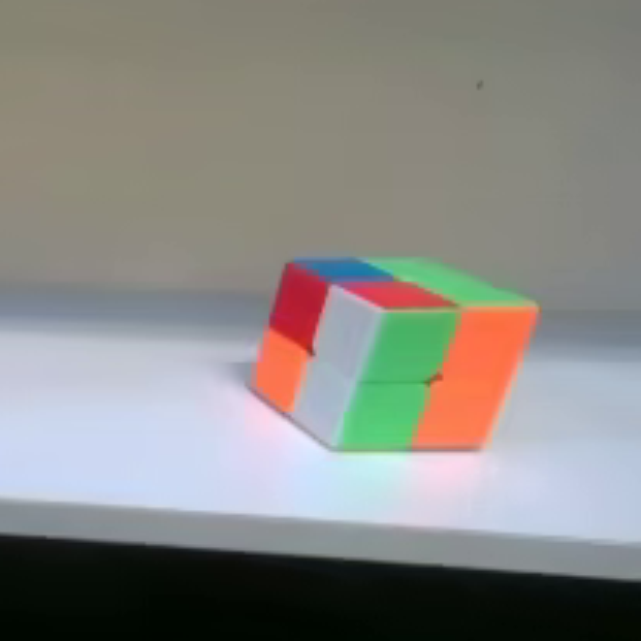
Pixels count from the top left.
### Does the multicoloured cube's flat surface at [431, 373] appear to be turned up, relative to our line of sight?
No

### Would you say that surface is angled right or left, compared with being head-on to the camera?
Right

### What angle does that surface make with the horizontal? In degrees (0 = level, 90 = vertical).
88°

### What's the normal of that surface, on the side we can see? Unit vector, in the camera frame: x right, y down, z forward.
x=0.46, y=0.39, z=-0.80

